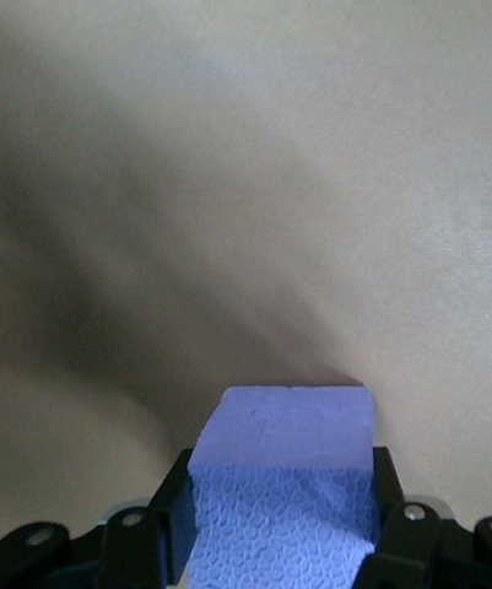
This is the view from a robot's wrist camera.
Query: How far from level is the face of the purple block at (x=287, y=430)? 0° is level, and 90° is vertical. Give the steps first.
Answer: Normal (right, down, forward): [-0.02, -0.98, -0.22]
Up: [-0.18, 0.16, -0.97]
Result: 87°
